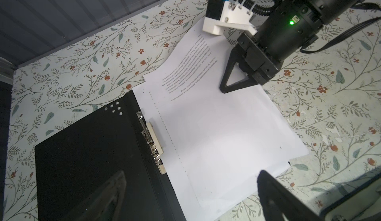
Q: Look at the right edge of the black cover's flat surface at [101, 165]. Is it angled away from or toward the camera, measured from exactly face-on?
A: Toward the camera.
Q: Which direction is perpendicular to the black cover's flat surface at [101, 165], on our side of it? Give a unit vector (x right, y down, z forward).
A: (-0.12, -0.30, -0.95)
